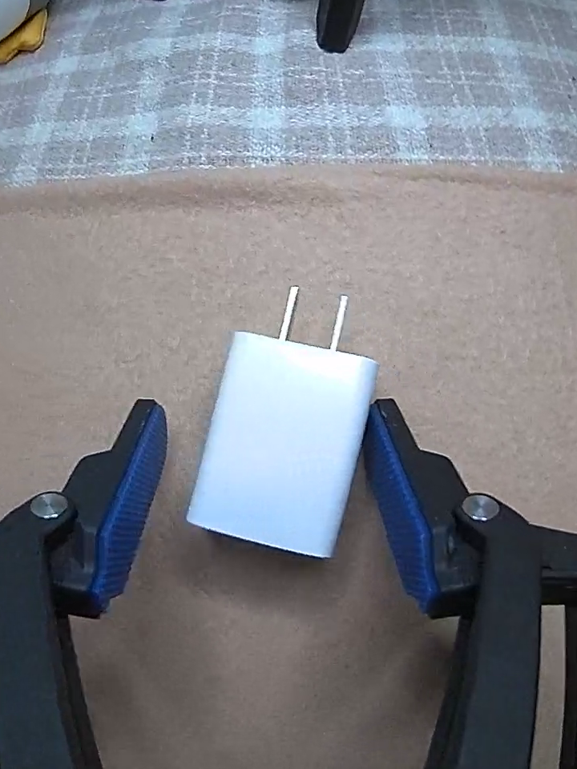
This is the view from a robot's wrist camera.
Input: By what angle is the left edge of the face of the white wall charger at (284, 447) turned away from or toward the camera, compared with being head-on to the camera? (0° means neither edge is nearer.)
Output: 4 degrees away
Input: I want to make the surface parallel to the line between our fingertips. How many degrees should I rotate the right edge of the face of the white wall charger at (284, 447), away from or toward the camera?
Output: Turn it 7 degrees away from the camera
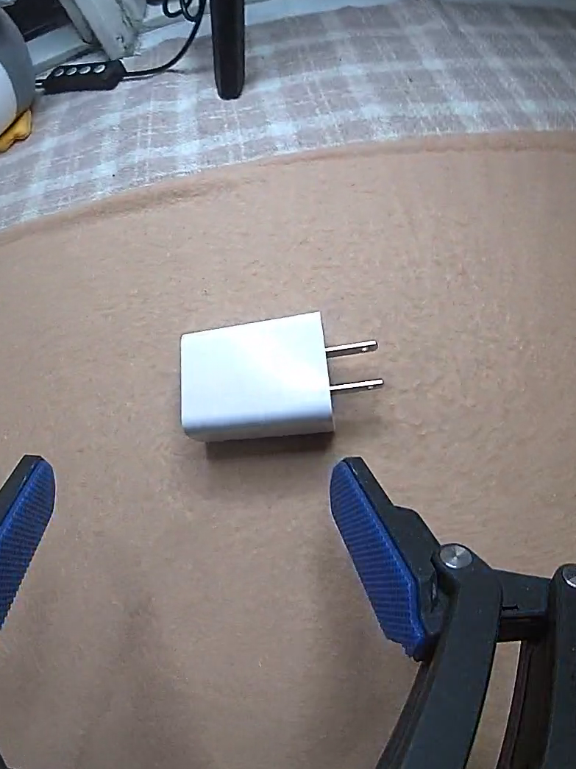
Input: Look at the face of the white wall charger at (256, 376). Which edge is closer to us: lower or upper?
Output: Lower
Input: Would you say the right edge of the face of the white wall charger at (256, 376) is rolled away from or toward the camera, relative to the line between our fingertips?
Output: Toward
